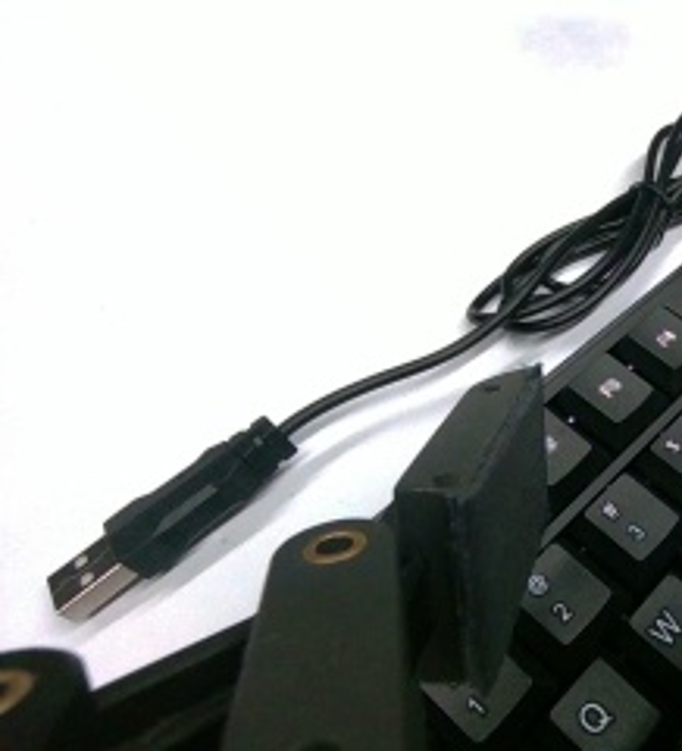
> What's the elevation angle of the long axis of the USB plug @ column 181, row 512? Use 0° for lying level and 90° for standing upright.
6°.
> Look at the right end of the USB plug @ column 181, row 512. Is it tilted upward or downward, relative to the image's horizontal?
Upward.
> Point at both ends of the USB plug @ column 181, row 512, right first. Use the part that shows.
column 282, row 432 and column 57, row 608
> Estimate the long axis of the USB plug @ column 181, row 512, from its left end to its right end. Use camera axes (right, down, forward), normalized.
(0.75, -0.64, 0.13)
